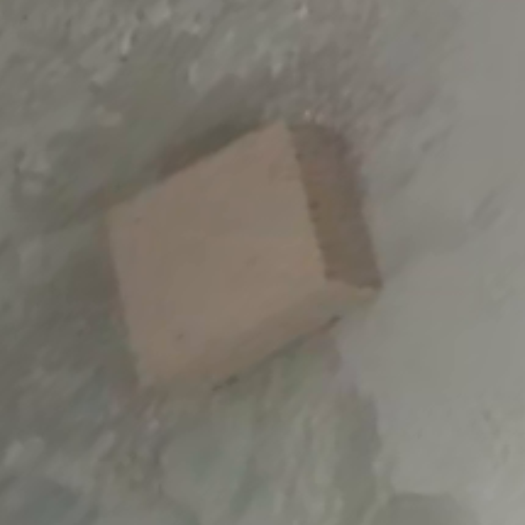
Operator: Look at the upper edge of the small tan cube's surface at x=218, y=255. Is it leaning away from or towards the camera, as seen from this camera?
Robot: away from the camera
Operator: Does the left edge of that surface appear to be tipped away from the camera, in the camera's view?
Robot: yes
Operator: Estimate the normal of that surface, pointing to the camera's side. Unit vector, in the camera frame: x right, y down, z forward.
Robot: [-0.45, -0.12, -0.88]
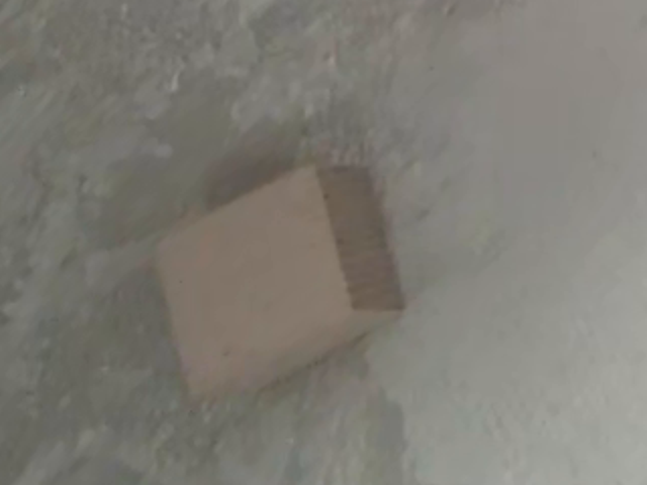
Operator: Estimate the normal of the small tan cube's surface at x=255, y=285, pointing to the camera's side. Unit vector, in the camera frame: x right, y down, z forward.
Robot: [-0.47, -0.07, -0.88]
